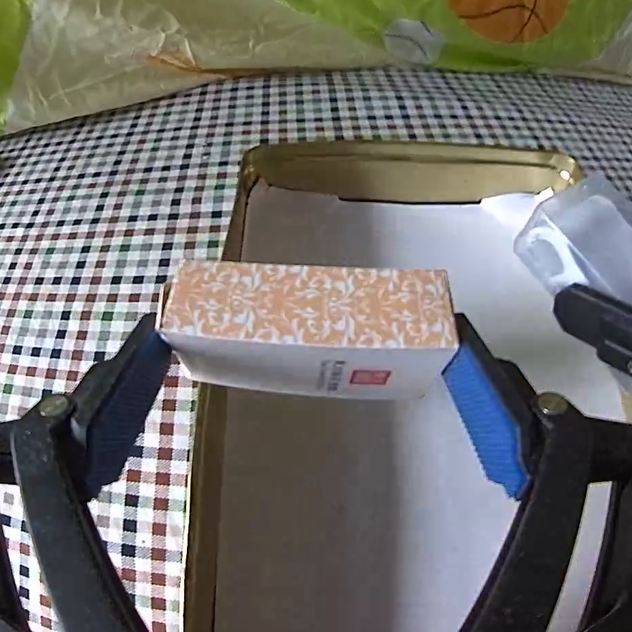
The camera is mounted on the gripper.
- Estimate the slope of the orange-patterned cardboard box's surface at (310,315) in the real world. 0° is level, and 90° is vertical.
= 3 degrees
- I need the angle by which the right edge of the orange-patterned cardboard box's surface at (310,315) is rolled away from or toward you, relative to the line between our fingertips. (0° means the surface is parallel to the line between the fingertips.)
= 0 degrees
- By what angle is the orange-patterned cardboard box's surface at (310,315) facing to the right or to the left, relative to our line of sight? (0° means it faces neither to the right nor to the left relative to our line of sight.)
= 2 degrees to the right
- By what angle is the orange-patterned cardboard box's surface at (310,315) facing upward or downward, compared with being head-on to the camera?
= 31 degrees upward
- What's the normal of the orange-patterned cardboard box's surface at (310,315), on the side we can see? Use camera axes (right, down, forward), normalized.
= [0.04, -0.52, -0.85]
